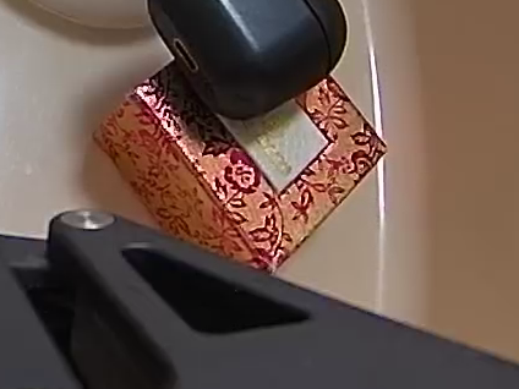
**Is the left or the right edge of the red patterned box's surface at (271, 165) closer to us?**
Left

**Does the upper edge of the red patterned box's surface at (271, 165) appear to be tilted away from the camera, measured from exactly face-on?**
Yes

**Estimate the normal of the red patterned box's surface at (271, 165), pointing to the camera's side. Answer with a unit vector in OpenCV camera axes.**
(0.44, -0.30, -0.85)

